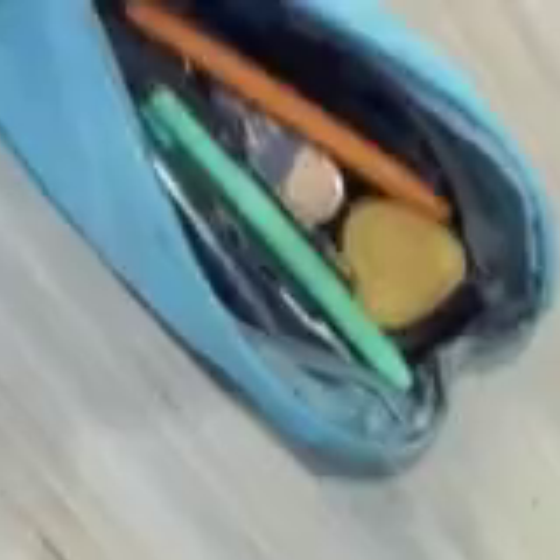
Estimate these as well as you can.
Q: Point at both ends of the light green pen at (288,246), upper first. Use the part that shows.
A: (154,90) and (409,388)
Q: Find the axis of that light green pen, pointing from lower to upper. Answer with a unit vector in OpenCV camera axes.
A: (-0.65, -0.76, 0.01)
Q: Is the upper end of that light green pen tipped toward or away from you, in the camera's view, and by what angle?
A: 1 degree away from me
